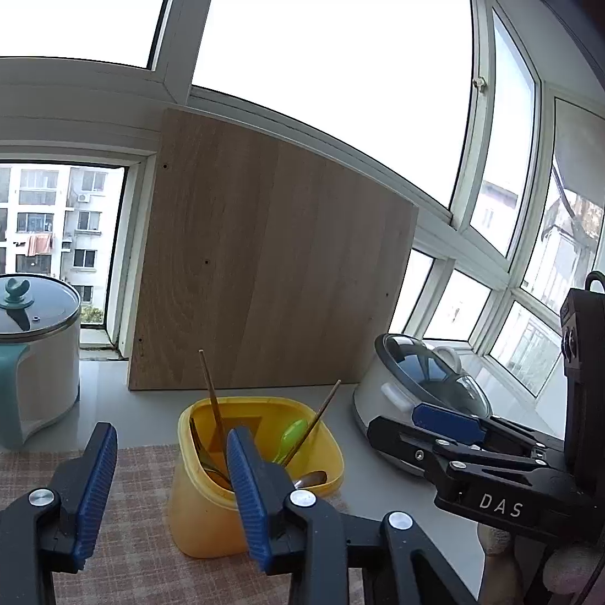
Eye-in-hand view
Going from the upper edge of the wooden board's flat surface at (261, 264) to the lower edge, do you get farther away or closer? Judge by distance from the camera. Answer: farther away
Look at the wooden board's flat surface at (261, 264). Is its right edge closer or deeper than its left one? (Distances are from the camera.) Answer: deeper
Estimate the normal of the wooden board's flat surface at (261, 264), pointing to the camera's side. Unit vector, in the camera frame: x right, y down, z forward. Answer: [0.59, 0.31, -0.75]
